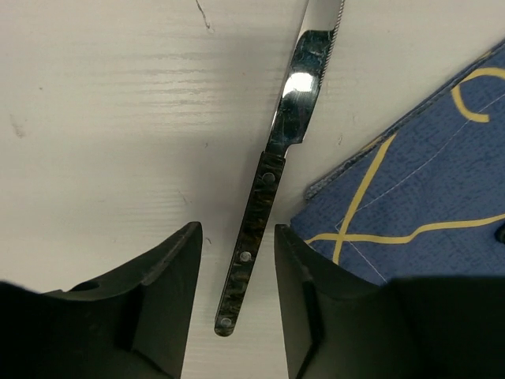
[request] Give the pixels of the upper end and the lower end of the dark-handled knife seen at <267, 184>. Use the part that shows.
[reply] <319, 27> and <217, 334>
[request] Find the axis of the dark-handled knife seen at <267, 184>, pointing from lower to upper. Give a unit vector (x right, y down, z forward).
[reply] (0.30, -0.92, -0.25)
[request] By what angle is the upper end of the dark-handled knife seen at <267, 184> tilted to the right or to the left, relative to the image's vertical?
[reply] 18° to the right
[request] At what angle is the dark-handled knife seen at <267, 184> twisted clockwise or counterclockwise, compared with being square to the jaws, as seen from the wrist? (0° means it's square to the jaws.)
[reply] 20° clockwise
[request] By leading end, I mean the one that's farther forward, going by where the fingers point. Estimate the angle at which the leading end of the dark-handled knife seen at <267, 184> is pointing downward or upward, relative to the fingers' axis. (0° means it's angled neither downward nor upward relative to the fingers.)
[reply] 55° upward
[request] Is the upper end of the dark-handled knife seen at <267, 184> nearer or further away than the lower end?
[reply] nearer
